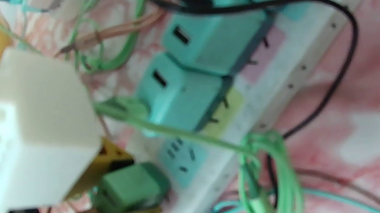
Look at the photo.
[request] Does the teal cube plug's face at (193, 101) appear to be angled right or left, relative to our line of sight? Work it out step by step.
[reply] Normal (right, down, forward): x=0.62, y=0.59, z=-0.52
Result: right
